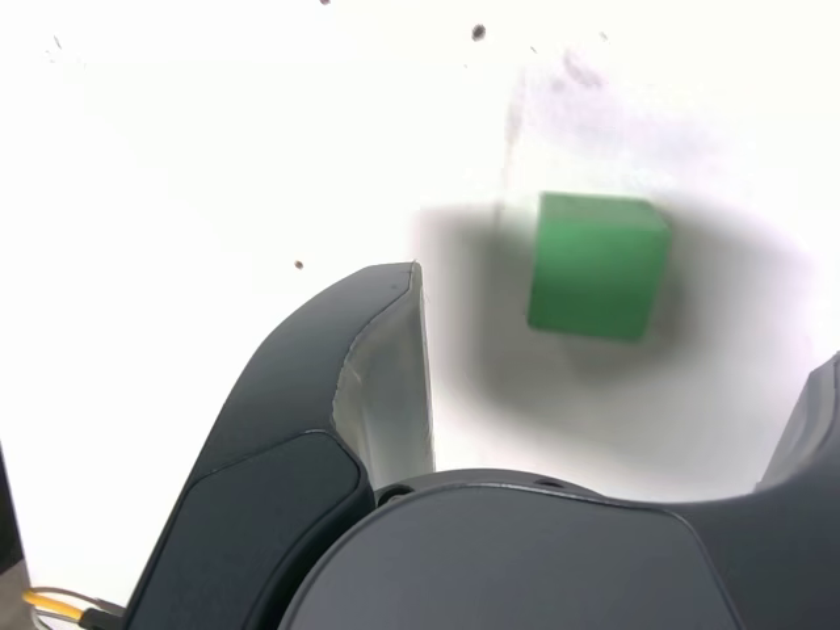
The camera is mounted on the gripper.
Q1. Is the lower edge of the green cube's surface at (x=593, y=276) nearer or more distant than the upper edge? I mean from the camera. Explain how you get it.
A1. Normal (right, down, forward): (-0.21, 0.38, -0.90)
Result: more distant

